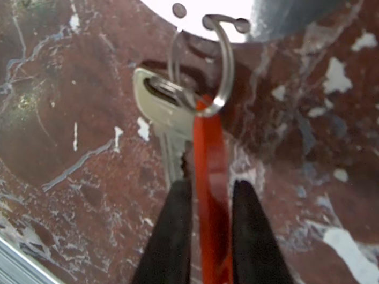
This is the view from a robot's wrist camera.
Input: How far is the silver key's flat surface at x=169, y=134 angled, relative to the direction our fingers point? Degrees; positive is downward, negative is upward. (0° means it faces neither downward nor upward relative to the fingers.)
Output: 2
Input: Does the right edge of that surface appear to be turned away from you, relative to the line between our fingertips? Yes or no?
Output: no
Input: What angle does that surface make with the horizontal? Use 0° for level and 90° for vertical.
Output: 8°
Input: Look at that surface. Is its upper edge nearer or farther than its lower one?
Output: nearer
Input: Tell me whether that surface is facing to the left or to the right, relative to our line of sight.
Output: to the left
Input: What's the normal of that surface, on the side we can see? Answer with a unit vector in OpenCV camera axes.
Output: (-0.52, 0.66, -0.54)
